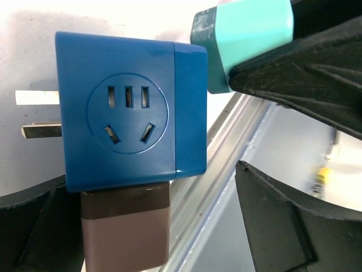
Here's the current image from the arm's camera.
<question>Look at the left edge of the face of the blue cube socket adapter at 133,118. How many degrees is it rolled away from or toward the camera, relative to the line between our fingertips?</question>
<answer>toward the camera by 22°</answer>
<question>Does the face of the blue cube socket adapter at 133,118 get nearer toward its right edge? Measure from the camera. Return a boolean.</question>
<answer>false</answer>
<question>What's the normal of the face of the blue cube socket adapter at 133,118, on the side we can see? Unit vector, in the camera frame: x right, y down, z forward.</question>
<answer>[0.37, 0.11, -0.92]</answer>
